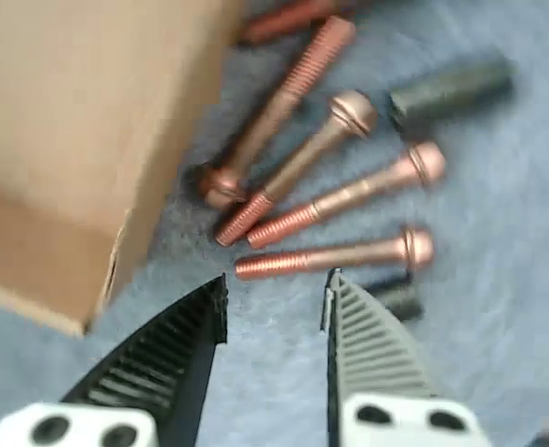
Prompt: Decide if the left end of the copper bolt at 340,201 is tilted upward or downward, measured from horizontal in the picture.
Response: downward

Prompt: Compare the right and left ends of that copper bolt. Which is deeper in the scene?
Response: the left end

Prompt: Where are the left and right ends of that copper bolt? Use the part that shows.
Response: 249,243 and 442,154

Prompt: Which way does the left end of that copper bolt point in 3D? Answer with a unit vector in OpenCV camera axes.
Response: [-0.85, 0.40, 0.33]

